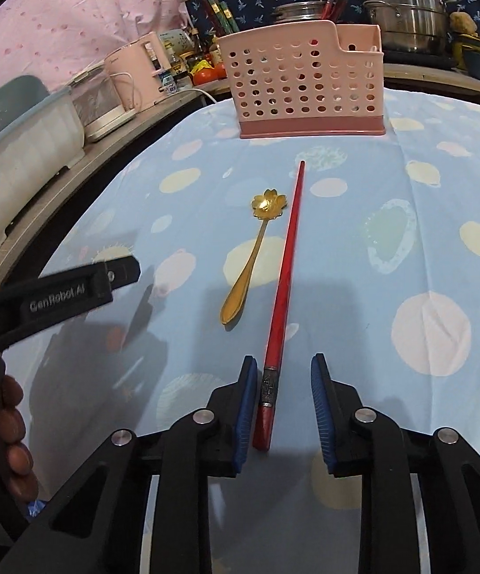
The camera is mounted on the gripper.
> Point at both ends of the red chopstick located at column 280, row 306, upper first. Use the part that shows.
column 302, row 161 and column 260, row 450
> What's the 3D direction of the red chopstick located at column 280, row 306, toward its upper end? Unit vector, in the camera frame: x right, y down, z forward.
(0.21, -0.80, 0.57)
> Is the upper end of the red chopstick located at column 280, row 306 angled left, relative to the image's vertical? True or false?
False.
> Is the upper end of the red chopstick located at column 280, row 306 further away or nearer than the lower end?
Further away.
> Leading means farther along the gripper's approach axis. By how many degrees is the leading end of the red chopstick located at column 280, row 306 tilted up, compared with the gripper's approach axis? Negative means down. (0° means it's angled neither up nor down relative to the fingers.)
40
